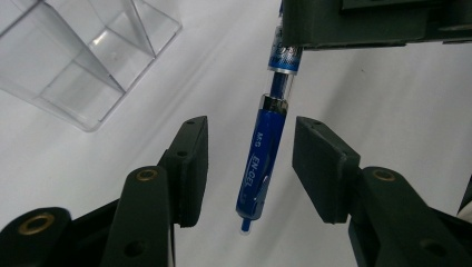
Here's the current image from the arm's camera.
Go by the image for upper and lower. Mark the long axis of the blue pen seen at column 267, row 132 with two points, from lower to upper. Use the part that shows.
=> column 242, row 233 and column 293, row 28
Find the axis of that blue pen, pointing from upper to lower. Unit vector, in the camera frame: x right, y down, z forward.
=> (-0.20, 0.94, 0.28)
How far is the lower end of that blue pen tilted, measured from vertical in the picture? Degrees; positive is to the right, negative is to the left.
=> -14
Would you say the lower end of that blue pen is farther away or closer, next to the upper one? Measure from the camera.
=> Farther away
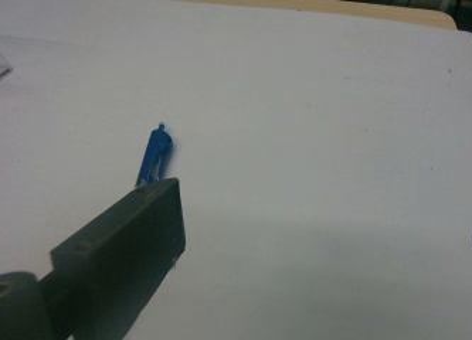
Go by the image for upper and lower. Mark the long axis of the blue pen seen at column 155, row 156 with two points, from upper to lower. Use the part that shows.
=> column 165, row 125 and column 145, row 188
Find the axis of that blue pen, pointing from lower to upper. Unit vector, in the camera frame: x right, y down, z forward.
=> (0.09, -0.82, 0.57)
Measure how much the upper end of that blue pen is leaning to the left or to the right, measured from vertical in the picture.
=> Right by 17 deg
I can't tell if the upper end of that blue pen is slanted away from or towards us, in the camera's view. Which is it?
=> Away
